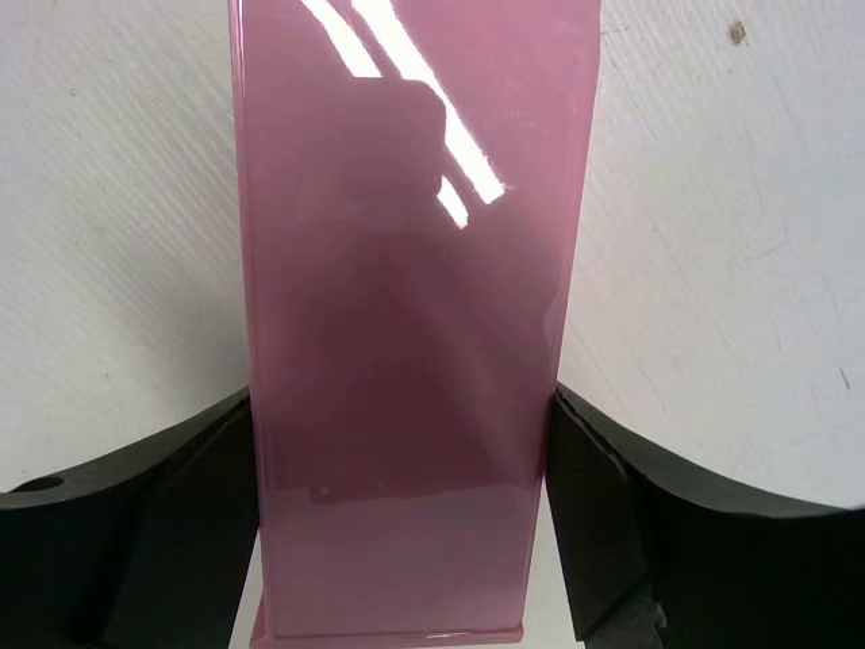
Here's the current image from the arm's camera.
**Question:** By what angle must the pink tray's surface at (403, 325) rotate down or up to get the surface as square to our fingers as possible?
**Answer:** turn it 33° down

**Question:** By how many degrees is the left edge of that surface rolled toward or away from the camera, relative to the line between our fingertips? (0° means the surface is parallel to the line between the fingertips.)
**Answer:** 6° toward the camera

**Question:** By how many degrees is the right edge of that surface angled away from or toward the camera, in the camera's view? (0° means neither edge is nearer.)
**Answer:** 3° away from the camera

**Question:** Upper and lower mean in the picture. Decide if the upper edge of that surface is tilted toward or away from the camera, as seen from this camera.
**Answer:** toward the camera

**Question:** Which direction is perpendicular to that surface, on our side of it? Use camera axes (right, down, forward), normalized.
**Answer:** [0.11, 0.30, -0.95]

